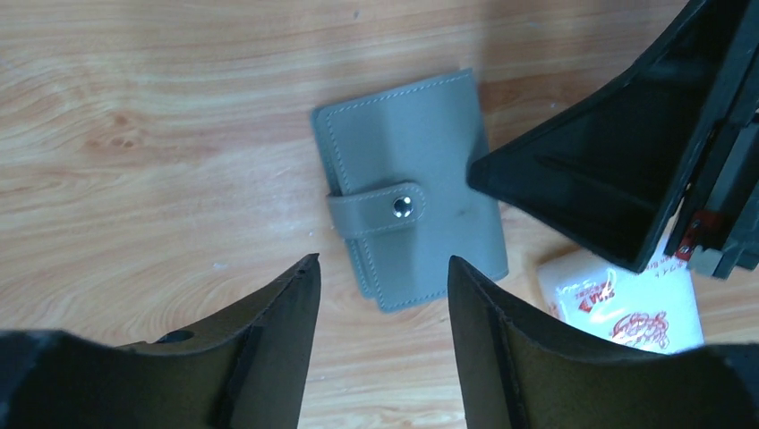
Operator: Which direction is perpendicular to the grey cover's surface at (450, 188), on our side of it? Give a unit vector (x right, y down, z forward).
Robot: [0.09, 0.20, -0.98]
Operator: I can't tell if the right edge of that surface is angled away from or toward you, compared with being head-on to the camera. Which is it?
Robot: away
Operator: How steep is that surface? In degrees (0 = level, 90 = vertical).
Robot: 4°
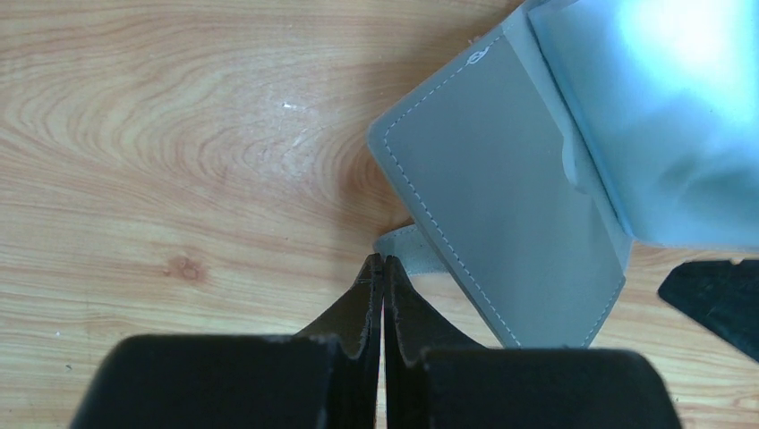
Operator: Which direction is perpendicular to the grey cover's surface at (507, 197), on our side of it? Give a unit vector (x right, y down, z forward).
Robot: [0.48, -0.03, -0.88]
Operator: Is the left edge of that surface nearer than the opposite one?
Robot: yes
